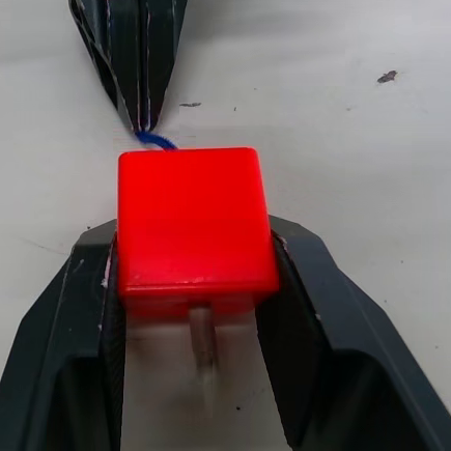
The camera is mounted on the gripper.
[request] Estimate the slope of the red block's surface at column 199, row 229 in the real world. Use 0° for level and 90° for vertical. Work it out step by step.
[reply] Normal (right, down, forward): x=0.10, y=-0.43, z=-0.90
Up: x=0.15, y=-0.38, z=-0.91
Result: 4°
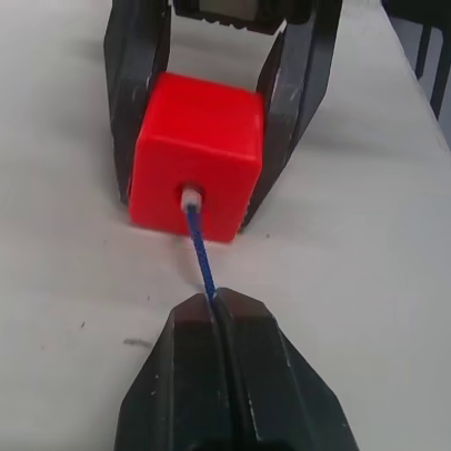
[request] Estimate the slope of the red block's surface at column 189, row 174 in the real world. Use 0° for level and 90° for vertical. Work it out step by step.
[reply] Normal (right, down, forward): x=-0.07, y=0.66, z=-0.74
Up: x=0.21, y=-0.66, z=-0.72
Result: 85°
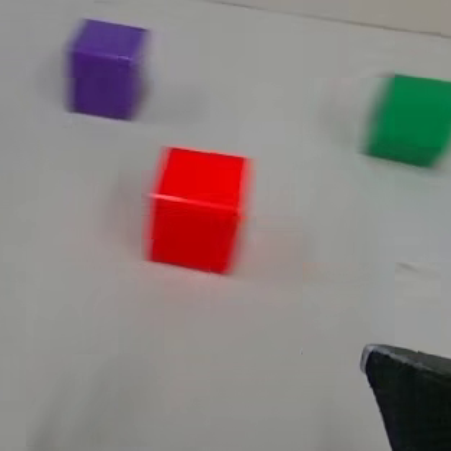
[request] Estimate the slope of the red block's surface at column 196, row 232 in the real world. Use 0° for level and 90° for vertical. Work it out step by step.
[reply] Normal (right, down, forward): x=-0.07, y=0.50, z=-0.86
Up: x=0.16, y=-0.74, z=-0.65
Result: 79°
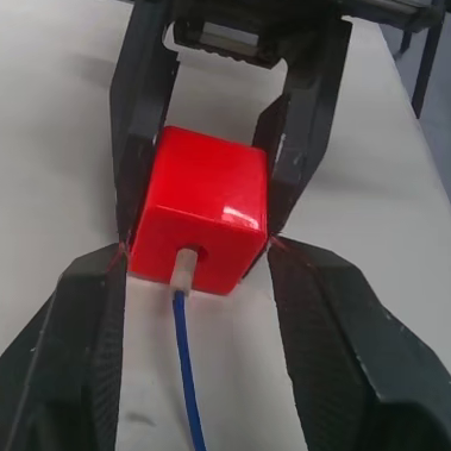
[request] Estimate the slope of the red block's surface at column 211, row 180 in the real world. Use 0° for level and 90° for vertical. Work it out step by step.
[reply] Normal (right, down, forward): x=0.27, y=-0.56, z=-0.78
Up: x=0.28, y=-0.59, z=-0.76
Result: 2°
